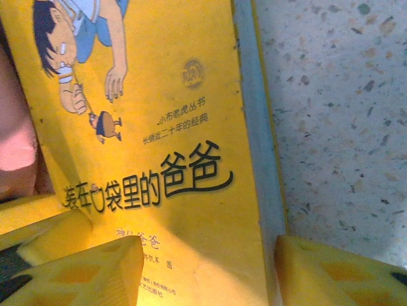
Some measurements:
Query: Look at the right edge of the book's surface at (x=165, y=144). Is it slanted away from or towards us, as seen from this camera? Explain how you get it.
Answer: Normal (right, down, forward): [-0.55, 0.21, -0.81]
Result: Towards
